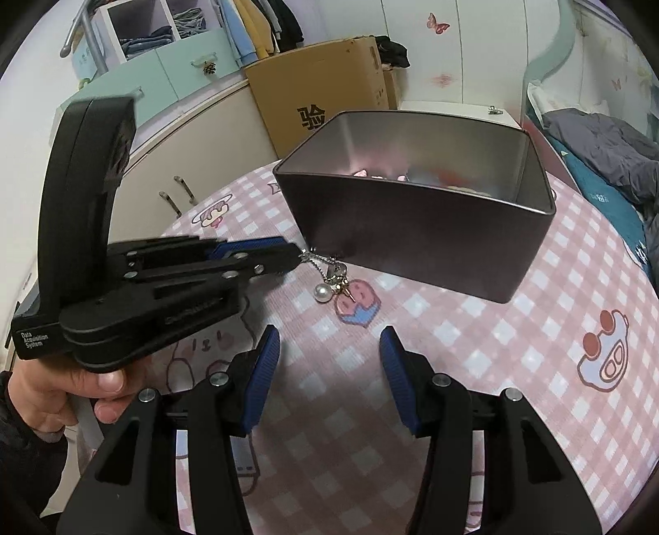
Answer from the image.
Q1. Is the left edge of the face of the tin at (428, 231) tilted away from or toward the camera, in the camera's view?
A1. Away from the camera

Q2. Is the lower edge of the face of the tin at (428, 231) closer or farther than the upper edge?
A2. Farther

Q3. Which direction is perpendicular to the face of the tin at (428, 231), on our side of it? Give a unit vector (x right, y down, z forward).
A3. x=-0.45, y=0.76, z=-0.46

